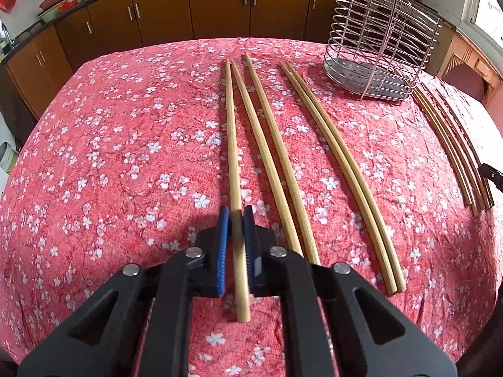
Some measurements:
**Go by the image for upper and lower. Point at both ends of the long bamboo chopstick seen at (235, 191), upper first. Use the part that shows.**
(227, 59) and (244, 322)

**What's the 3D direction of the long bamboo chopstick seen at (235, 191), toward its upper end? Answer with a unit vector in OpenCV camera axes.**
x=-0.10, y=-0.89, z=0.45

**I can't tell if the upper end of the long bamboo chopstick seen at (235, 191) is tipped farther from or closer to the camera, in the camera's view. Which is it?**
Farther.

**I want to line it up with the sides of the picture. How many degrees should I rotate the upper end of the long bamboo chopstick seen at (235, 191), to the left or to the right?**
Turn it 4° right.

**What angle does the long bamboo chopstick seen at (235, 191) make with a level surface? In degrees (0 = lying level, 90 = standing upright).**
0°.

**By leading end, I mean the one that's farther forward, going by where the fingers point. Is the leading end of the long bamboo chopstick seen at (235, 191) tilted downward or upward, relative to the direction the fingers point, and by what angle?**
40° up.

